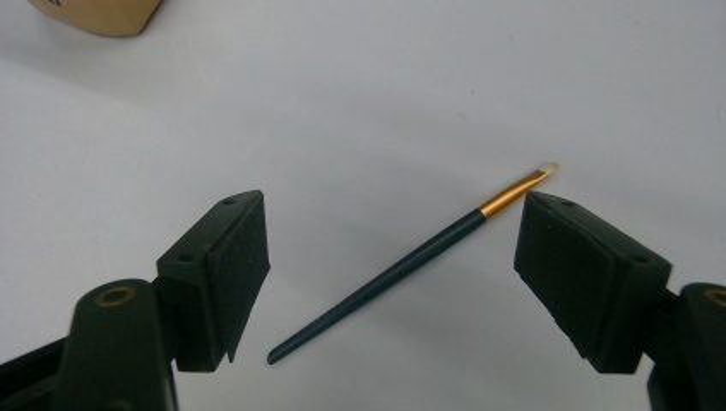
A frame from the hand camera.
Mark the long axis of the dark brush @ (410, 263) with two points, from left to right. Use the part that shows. (267, 361) and (554, 163)
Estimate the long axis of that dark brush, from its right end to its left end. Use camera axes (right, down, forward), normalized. [-0.83, 0.55, -0.10]
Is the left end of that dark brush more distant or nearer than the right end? Nearer
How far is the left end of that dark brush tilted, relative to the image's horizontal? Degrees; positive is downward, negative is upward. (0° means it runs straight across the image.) 35
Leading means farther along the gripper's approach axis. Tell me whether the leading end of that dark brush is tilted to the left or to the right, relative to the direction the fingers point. Right
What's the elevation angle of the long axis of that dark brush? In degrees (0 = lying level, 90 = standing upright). 2°
